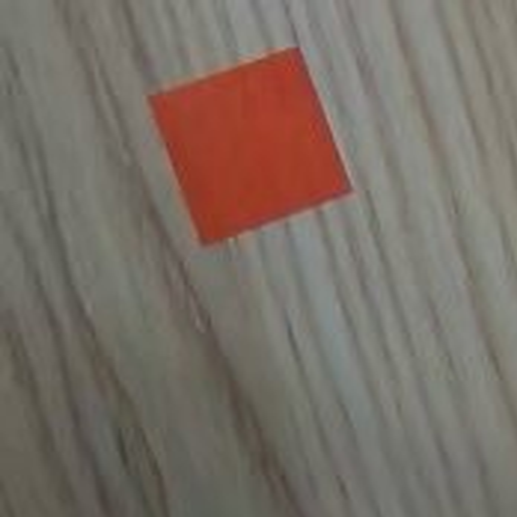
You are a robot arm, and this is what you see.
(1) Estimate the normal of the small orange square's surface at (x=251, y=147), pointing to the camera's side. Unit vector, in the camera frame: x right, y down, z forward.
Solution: (-0.42, -0.35, -0.84)
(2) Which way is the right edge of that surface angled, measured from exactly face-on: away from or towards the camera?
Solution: Towards.
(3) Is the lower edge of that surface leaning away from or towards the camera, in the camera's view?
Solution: Towards.
